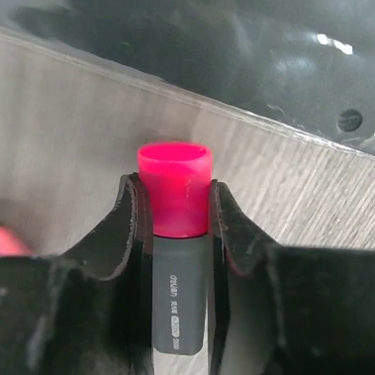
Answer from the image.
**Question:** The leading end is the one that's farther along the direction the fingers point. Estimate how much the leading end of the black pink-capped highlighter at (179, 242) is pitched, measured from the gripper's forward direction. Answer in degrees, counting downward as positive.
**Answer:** -50

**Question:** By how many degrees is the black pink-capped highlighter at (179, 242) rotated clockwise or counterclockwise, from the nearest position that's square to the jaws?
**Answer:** 0 deg

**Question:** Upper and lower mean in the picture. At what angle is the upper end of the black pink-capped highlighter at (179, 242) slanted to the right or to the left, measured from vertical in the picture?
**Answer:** 0 deg

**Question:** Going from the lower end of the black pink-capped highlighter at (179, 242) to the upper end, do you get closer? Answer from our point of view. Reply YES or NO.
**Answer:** YES

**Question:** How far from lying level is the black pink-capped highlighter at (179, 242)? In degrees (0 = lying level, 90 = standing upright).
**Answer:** 20 deg

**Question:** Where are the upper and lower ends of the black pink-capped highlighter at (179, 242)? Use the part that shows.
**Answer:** (178, 142) and (179, 355)

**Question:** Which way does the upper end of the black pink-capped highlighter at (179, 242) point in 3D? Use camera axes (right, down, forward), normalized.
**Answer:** (0.00, -0.95, -0.30)

